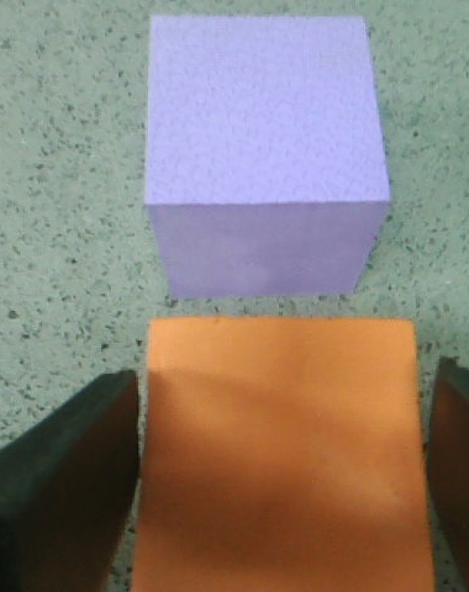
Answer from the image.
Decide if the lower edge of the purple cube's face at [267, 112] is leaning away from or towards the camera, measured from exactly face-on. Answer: Towards.
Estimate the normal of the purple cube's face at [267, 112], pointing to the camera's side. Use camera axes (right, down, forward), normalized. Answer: x=-0.03, y=-0.38, z=-0.93
